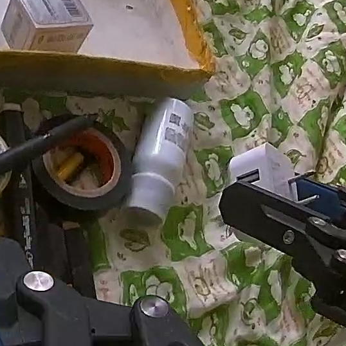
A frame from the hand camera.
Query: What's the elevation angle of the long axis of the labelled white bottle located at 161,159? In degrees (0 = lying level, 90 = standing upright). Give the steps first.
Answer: Ends: upper 174,98; lower 144,219
Axis, lower to upper (right, down, forward): (0.21, -0.86, 0.46)
Up: (0.66, -0.41, -0.64)
Result: 11°
